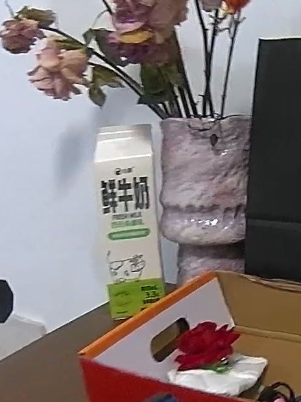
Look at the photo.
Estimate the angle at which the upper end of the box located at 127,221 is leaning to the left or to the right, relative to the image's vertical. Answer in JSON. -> {"direction": "left", "degrees": 6}
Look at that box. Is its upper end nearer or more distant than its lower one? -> nearer
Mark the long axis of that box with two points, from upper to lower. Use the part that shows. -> 119,126 and 140,316
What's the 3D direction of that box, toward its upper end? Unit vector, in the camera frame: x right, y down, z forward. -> x=-0.11, y=-0.99, z=-0.12
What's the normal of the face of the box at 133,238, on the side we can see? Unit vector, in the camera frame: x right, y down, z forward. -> x=-0.04, y=0.14, z=-0.99
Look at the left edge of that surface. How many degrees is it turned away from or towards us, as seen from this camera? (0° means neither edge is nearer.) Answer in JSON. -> {"direction": "away", "degrees": 4}
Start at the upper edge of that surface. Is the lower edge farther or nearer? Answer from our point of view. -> farther
